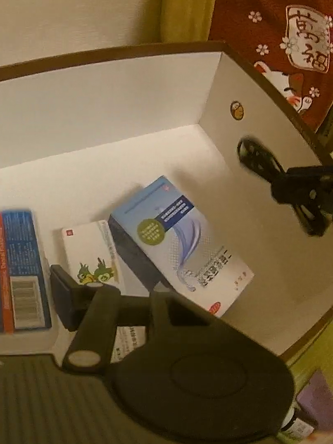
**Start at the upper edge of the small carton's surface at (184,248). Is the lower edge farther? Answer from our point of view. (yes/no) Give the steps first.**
Normal (right, down, forward): [0.31, -0.49, -0.82]
Result: No

